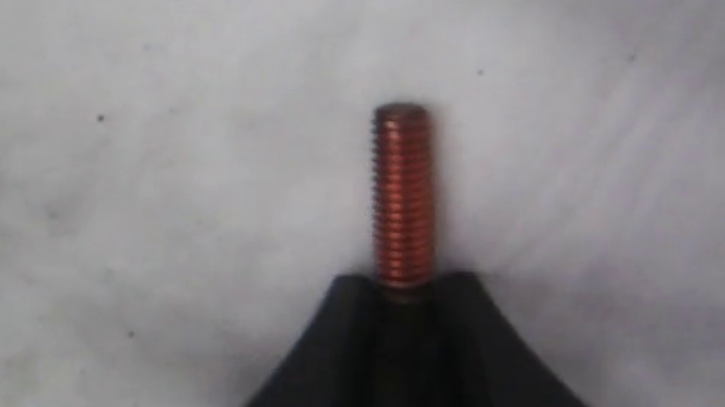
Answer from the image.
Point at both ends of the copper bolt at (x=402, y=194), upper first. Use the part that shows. (x=398, y=103) and (x=407, y=287)
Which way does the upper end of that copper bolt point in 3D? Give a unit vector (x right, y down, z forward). x=-0.06, y=-0.97, z=-0.24
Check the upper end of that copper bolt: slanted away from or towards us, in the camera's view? Towards us
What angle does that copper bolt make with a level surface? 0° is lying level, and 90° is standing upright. 6°
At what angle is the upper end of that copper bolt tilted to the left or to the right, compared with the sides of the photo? To the left by 3°
